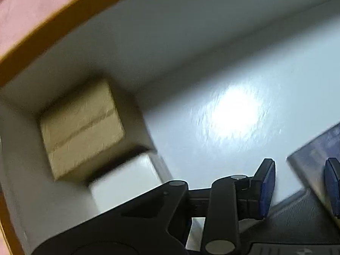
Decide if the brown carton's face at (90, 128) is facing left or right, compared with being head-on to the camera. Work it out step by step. Normal (right, down, forward): x=-0.27, y=-0.16, z=-0.95
Result: left
